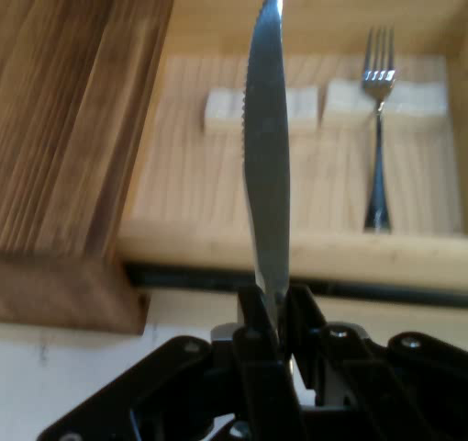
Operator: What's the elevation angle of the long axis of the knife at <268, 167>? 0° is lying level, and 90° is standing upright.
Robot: 39°
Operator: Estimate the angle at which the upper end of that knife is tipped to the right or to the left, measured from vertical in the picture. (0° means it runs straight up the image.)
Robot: To the left by 1°
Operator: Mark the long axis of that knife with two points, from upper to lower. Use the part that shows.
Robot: <265, 0> and <272, 324>
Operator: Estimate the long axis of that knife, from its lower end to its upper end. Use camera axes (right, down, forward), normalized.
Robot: x=-0.03, y=-0.99, z=-0.13
